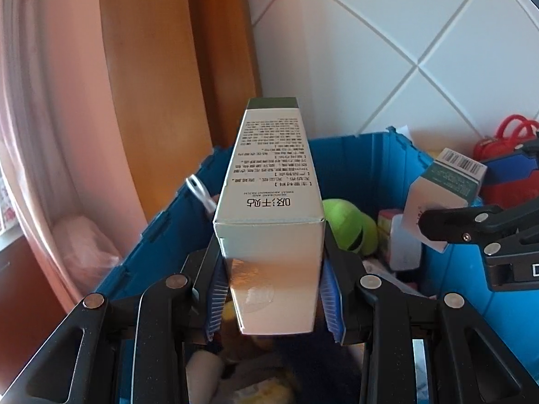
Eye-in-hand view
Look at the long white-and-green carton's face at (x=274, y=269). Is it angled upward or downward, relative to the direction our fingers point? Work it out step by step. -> Normal (right, down, forward): [-0.02, 0.57, -0.82]
Fingers: [0.01, -0.42, 0.91]
Result: Downward.
